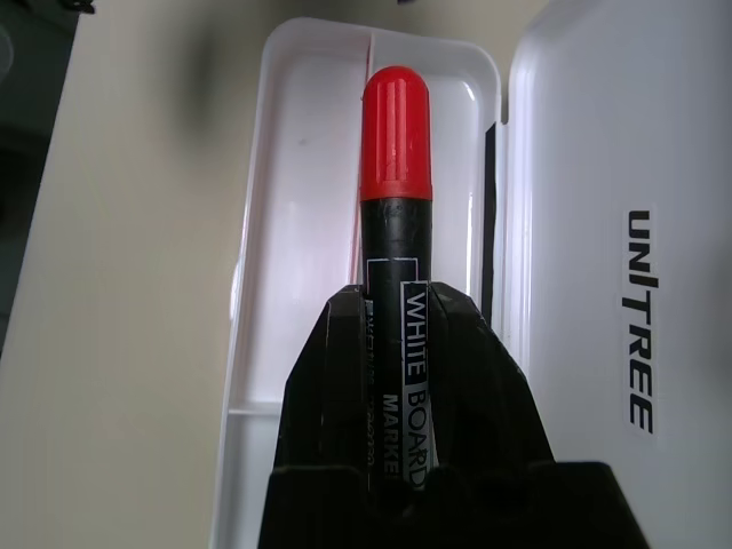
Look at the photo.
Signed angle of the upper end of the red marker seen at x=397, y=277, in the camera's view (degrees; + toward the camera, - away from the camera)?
-7

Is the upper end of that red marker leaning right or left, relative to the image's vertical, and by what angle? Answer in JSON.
{"direction": "left", "degrees": 1}

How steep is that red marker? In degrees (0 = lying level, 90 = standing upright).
2 deg

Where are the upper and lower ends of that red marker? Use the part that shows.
x=395, y=66 and x=399, y=490

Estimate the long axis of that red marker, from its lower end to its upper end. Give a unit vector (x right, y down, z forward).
x=0.00, y=-0.99, z=0.11

